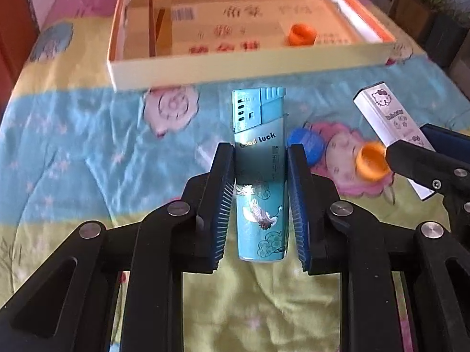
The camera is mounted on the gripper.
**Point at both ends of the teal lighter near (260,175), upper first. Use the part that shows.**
(260,87) and (260,262)

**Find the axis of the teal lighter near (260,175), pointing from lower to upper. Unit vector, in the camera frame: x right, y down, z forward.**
(0.01, -1.00, -0.09)

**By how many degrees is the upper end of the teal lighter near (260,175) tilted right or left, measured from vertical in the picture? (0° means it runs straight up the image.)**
0 degrees

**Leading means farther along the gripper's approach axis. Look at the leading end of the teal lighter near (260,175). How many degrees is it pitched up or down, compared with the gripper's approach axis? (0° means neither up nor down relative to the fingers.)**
Up by 60 degrees

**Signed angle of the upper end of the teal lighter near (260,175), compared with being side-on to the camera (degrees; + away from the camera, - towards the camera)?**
-6

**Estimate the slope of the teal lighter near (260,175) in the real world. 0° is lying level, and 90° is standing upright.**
34 degrees

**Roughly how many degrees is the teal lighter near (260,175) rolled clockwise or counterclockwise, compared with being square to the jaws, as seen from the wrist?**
0 degrees

